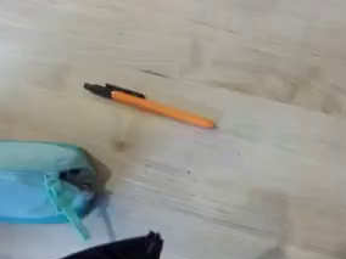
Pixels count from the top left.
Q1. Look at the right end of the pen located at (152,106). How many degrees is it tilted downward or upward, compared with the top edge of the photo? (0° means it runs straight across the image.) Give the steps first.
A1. Ends: right (214,127); left (83,83)
Result: Downward by 19 deg

